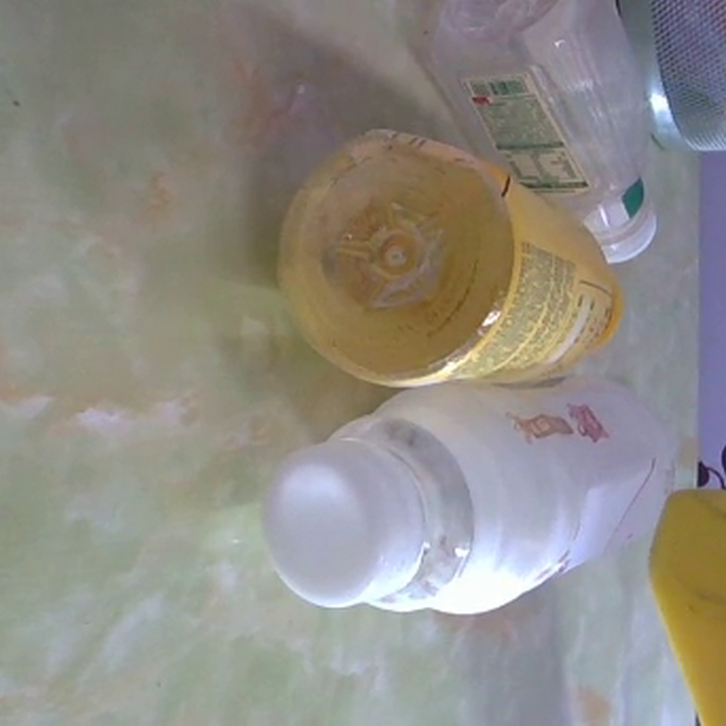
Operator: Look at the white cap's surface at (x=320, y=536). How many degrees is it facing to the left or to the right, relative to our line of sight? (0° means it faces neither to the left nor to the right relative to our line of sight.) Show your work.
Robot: Normal (right, down, forward): (-0.48, 0.03, -0.88)
Result: Left by 32 deg.
